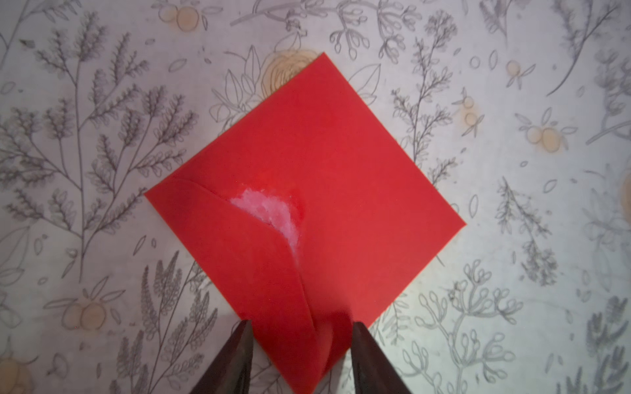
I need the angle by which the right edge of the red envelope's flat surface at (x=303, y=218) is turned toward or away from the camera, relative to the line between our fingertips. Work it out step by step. Normal (right, down, forward): (0.12, -0.14, -0.98)
Line between the fingertips: (1.00, 0.00, 0.03)
Result: Away by 5°
